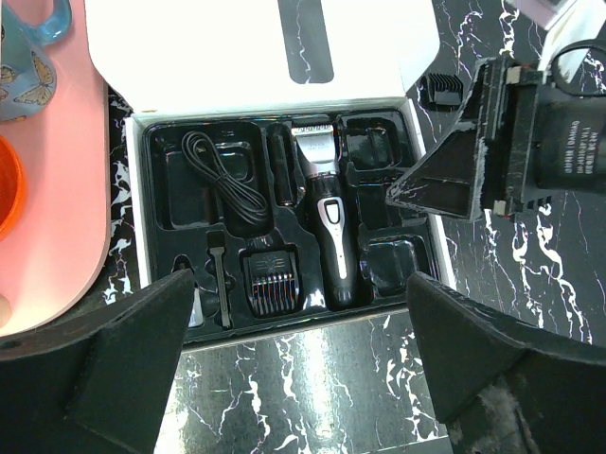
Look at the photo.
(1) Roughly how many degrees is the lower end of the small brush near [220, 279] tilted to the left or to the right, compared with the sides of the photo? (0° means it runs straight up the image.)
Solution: To the right by 7 degrees
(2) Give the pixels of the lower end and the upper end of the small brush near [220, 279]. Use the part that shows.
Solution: [227, 328] and [214, 231]
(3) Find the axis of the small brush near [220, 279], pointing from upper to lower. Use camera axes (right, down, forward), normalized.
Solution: [0.16, 0.97, -0.16]
